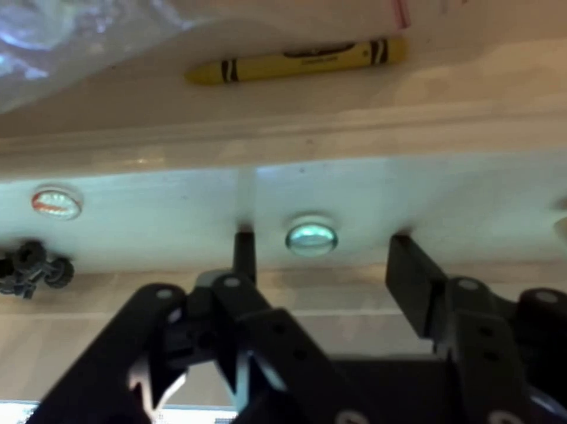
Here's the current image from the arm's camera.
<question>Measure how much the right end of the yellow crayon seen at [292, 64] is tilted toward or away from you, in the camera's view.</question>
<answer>Toward by 3 degrees</answer>
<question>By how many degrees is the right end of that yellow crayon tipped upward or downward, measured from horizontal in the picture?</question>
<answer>Up by 7 degrees</answer>
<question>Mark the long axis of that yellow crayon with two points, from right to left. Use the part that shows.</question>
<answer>[407, 49] and [185, 77]</answer>
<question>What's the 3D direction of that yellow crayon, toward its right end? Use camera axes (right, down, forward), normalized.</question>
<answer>x=0.99, y=-0.06, z=-0.10</answer>
